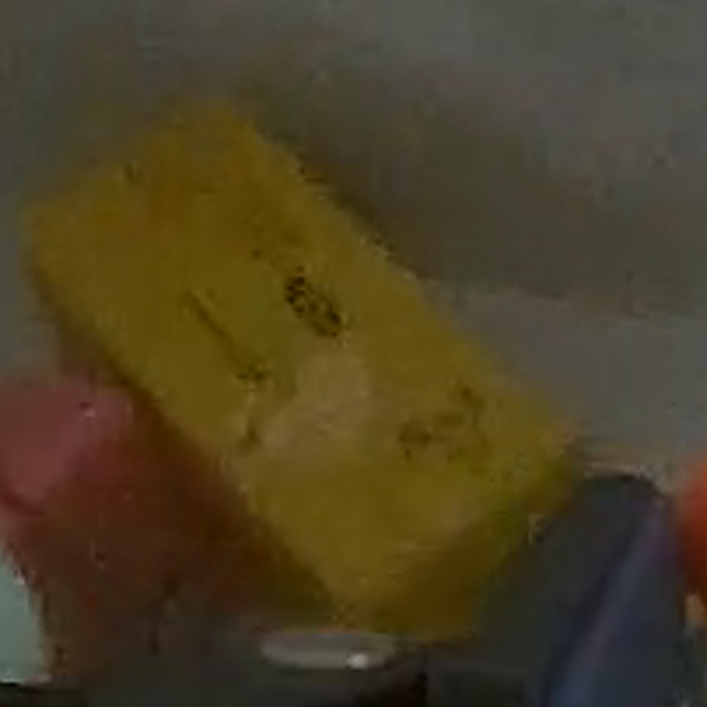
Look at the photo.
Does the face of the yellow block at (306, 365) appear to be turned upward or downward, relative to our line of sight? Upward.
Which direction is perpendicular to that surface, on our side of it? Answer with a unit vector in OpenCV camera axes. x=-0.25, y=-0.56, z=-0.79
